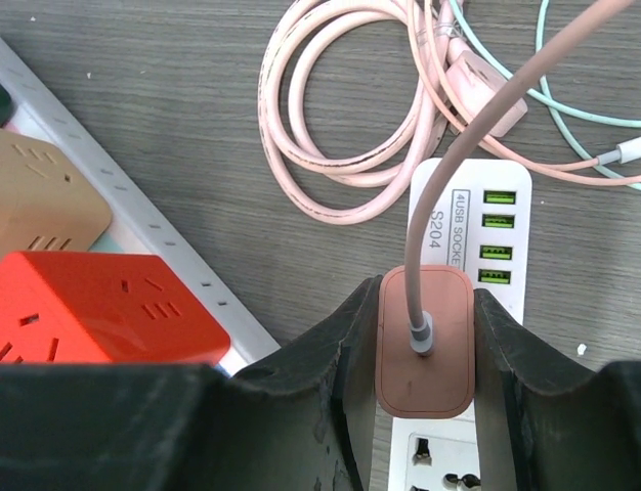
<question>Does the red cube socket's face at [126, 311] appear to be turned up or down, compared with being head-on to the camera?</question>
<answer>up</answer>
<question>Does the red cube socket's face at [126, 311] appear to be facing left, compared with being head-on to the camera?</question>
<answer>no</answer>
